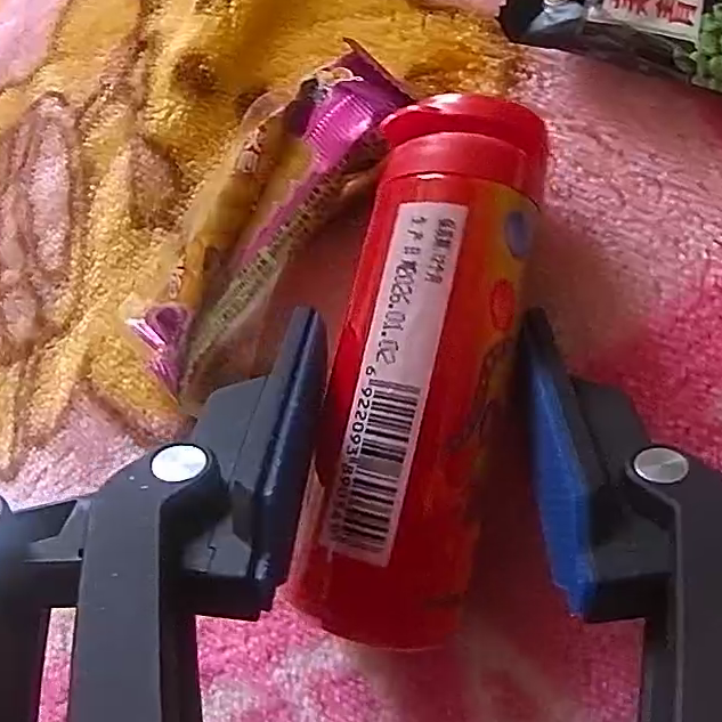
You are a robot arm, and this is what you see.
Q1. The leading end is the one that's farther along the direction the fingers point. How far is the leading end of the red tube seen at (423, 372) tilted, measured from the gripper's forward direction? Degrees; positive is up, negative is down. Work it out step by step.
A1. Ends: upper (467, 90); lower (375, 648)
Axis, lower to upper (right, down, forward): (0.18, -0.97, 0.15)
Fingers: (0.07, -0.52, 0.85)
Result: 49

